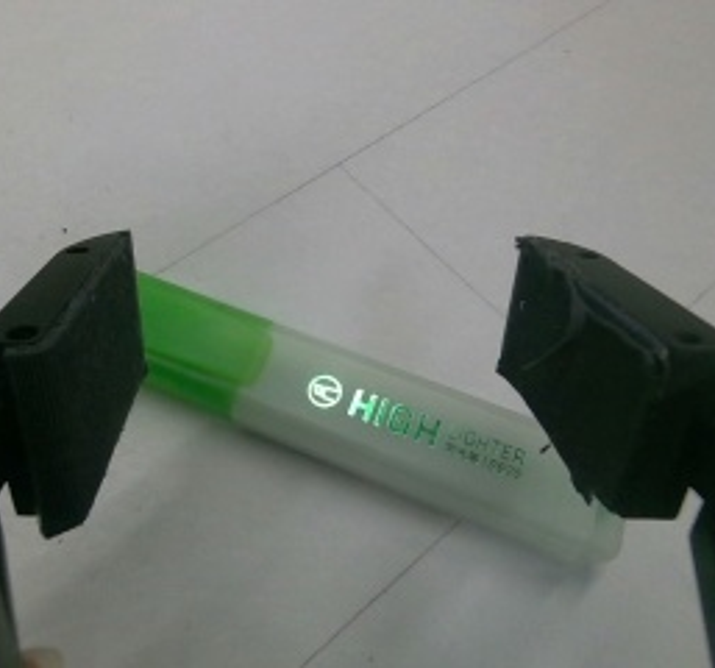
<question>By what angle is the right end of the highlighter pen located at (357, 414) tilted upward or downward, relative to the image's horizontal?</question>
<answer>22° down.</answer>
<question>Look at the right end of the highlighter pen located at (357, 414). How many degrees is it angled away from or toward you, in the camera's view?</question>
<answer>2° toward.</answer>
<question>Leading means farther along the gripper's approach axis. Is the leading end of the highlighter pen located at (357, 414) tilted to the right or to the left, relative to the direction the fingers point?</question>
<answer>Left.</answer>
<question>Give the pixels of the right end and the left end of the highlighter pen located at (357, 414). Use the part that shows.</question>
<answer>(628, 525) and (120, 317)</answer>
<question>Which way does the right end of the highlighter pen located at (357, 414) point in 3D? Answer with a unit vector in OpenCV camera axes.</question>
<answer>x=0.93, y=0.36, z=-0.08</answer>
